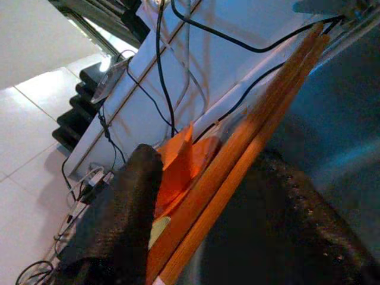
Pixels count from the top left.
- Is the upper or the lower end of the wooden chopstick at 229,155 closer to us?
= lower
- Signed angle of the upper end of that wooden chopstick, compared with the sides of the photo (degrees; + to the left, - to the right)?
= -36
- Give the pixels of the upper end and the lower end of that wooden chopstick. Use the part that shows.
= 321,24 and 140,278
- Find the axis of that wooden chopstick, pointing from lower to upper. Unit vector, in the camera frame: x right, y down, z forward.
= (0.58, -0.70, 0.42)
